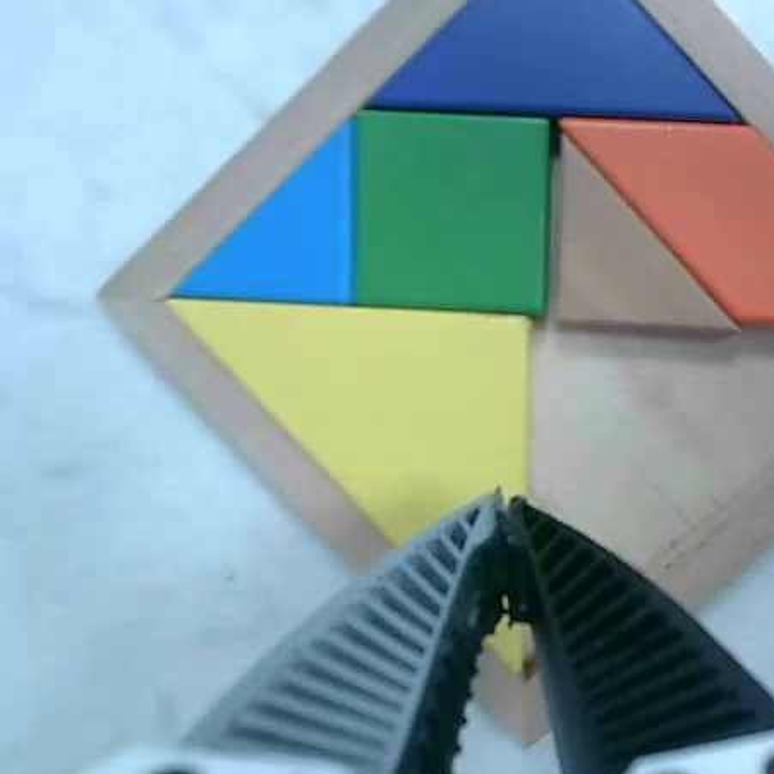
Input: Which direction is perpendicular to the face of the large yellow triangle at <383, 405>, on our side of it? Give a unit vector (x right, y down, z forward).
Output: (-0.26, 0.09, -0.96)
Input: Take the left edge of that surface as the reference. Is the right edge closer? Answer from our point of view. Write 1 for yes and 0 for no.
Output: 1
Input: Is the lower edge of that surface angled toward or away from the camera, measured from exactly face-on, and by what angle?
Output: Away from the camera by 7°
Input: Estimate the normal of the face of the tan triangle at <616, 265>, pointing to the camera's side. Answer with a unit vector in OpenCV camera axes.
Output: (-0.23, 0.10, -0.97)
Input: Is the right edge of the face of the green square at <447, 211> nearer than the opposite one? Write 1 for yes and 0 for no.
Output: 1
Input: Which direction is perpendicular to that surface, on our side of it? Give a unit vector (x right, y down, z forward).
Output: (-0.26, 0.09, -0.96)
